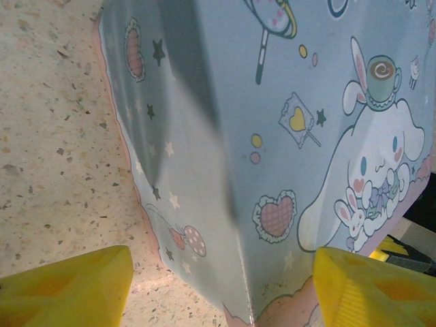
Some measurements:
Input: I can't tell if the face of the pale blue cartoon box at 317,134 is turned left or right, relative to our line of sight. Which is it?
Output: Right
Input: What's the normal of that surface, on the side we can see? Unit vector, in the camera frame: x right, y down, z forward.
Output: [0.61, 0.13, -0.78]
